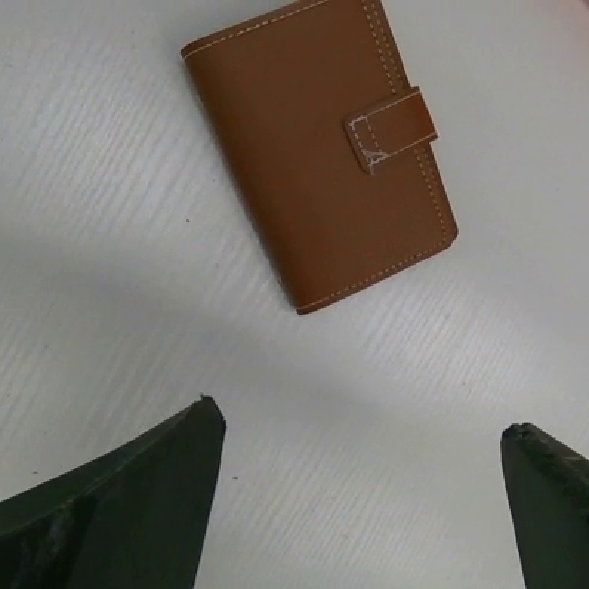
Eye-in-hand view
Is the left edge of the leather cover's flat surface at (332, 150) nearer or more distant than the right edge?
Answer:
nearer
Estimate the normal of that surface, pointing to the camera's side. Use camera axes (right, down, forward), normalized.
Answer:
[0.13, 0.15, -0.98]
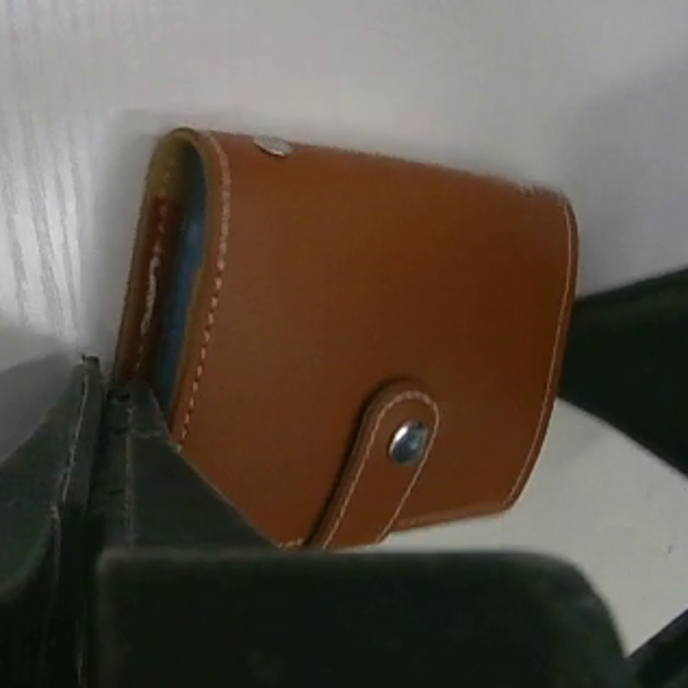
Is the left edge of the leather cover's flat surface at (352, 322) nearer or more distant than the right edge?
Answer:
nearer
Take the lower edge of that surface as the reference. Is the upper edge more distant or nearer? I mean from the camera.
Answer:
nearer
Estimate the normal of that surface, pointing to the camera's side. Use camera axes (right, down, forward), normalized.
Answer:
[0.65, 0.26, -0.71]
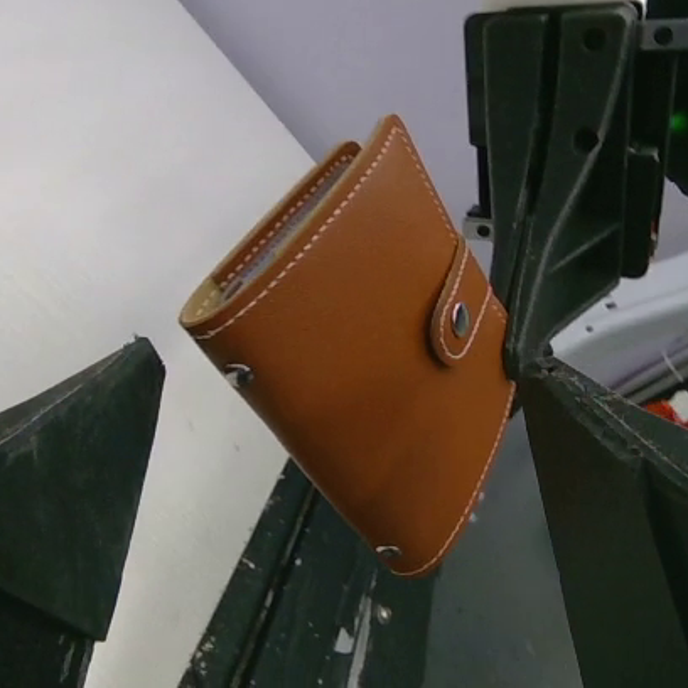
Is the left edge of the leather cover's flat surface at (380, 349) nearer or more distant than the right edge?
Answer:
nearer
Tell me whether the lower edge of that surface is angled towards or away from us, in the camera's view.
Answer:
away
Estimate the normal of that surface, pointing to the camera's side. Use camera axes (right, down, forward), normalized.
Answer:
[0.66, 0.12, -0.74]
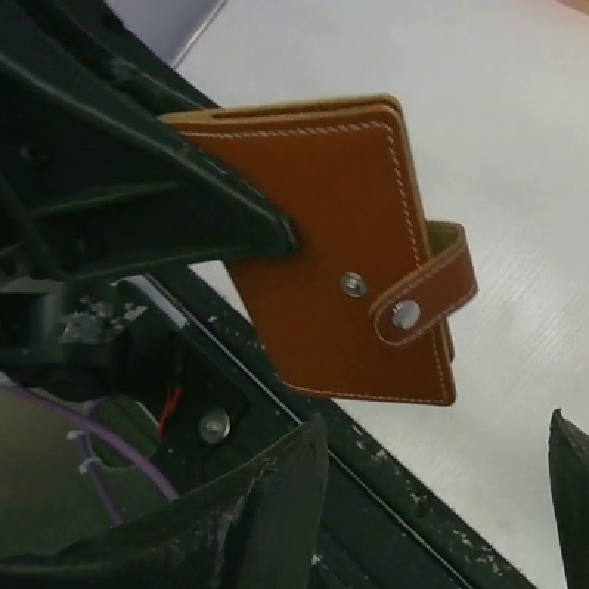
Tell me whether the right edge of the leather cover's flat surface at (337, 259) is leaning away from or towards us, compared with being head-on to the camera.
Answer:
towards
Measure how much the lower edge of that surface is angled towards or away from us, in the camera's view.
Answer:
33° away
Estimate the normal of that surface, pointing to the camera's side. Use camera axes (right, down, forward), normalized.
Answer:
[-0.47, 0.54, -0.70]
